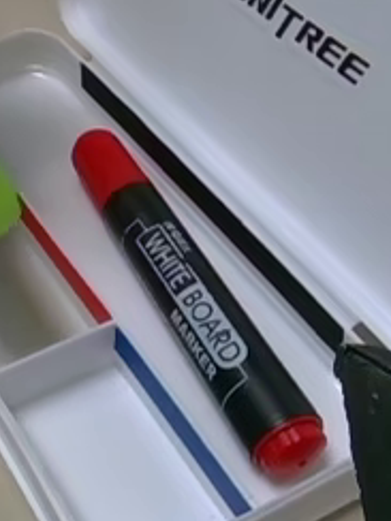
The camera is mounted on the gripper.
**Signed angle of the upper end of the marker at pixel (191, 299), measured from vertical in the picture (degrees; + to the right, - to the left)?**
-33

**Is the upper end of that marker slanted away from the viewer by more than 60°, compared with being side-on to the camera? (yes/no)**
No.

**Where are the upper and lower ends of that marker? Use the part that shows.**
(84, 135) and (302, 469)

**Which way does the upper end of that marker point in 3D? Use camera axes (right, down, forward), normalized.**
x=-0.45, y=-0.66, z=0.60

